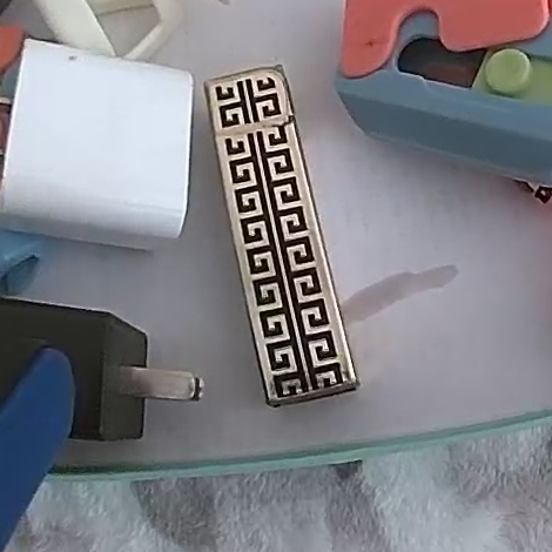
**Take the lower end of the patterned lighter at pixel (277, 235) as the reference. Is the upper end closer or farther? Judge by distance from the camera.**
farther

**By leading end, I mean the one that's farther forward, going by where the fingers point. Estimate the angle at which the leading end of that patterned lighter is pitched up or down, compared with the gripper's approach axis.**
53° up

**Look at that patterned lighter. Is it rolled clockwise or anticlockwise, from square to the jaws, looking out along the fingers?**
anticlockwise

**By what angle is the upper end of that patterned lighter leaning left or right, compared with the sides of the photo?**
10° left

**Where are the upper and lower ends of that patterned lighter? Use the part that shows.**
(249, 70) and (310, 400)

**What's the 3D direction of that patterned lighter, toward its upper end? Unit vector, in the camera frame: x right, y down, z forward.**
(-0.17, -0.96, 0.21)

